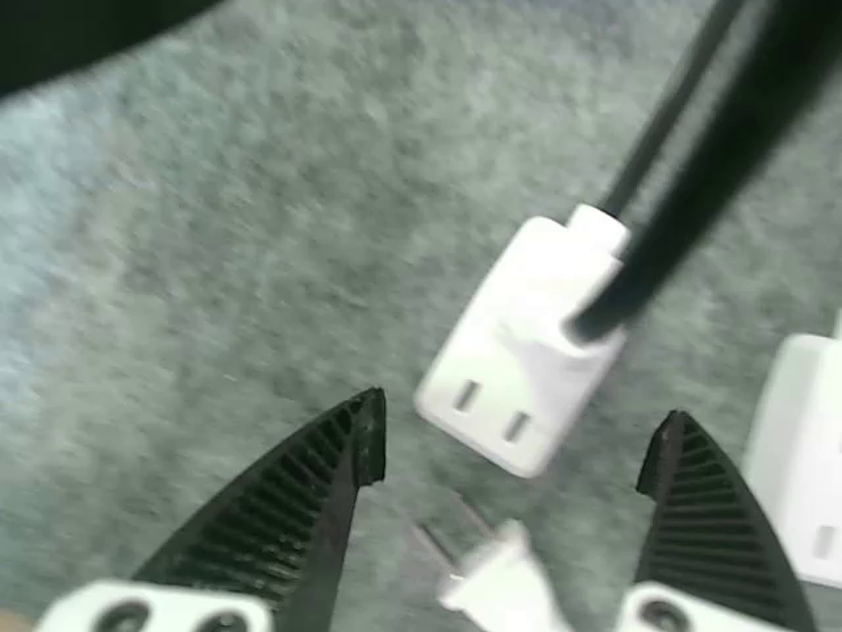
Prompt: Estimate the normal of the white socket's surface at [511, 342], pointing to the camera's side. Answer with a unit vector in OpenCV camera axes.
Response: x=-0.15, y=0.14, z=-0.98

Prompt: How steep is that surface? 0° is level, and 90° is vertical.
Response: 3°.

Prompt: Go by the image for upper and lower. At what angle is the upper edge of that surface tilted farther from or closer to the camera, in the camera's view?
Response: 10° closer.

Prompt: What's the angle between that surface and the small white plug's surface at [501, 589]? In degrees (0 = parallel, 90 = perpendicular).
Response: 6°.

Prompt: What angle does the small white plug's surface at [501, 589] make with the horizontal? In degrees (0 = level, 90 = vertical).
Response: 3°.

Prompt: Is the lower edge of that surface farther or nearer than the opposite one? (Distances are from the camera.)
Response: Farther.

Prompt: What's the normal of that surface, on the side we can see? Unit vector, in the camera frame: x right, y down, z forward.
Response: x=-0.05, y=0.12, z=-0.99

